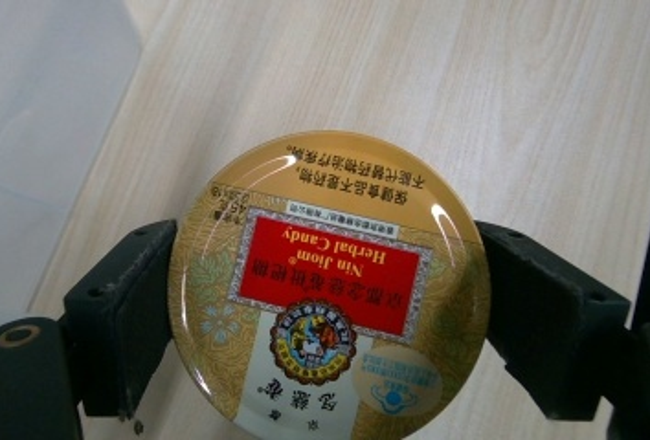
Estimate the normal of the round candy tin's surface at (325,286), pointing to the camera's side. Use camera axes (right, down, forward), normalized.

(0.07, -0.06, -1.00)

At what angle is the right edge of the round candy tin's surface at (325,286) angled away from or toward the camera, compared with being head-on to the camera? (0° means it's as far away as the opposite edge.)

4 degrees away from the camera

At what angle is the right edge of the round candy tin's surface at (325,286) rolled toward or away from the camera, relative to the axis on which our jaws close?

2 degrees toward the camera

